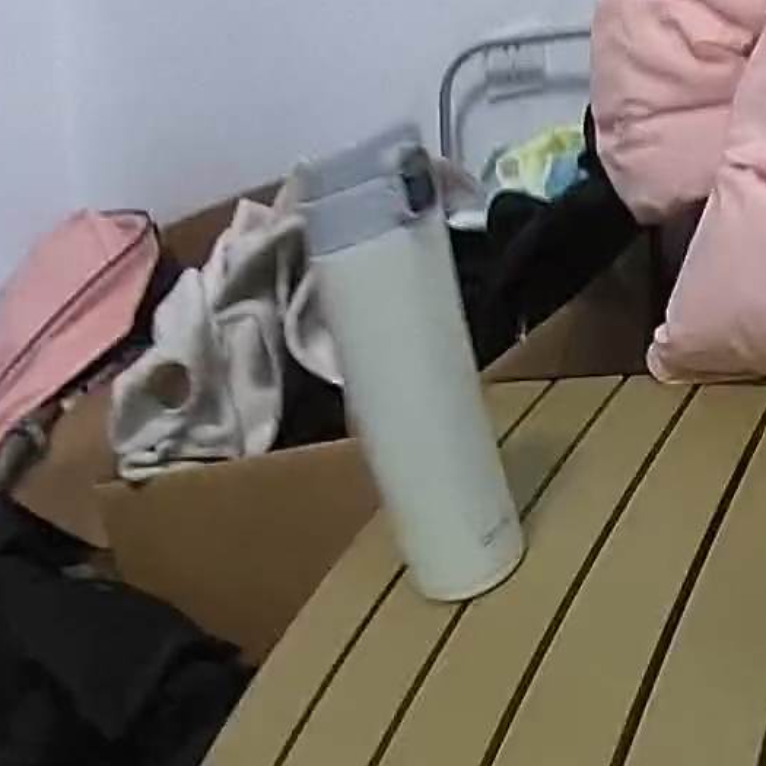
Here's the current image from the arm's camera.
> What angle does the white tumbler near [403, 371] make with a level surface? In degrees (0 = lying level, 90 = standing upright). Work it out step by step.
Ends: upper [361, 141]; lower [469, 597]
Axis, lower to upper (right, down, forward): [-0.29, -0.89, -0.35]
Up: [-0.33, -0.89, -0.32]
Result: 87 degrees.
